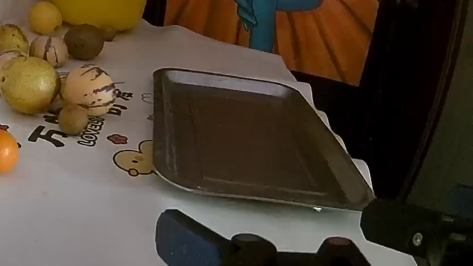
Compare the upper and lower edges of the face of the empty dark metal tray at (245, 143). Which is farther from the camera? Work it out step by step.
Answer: Normal (right, down, forward): [0.23, -0.89, -0.39]
Result: the upper edge
